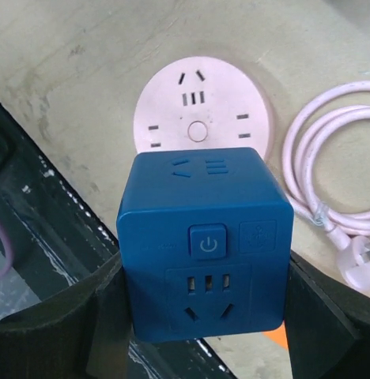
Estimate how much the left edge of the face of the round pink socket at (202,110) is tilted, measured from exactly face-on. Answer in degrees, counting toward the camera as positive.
-18
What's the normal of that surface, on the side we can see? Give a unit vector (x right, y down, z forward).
(-0.36, 0.19, -0.91)
